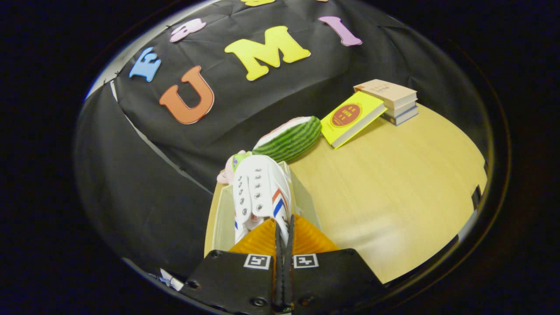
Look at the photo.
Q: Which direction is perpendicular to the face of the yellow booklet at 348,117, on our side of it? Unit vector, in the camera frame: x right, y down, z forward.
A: x=-0.72, y=-0.47, z=-0.51
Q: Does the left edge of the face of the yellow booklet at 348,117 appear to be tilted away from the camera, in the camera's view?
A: yes
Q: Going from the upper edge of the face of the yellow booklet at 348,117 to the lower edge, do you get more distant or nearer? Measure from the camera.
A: nearer
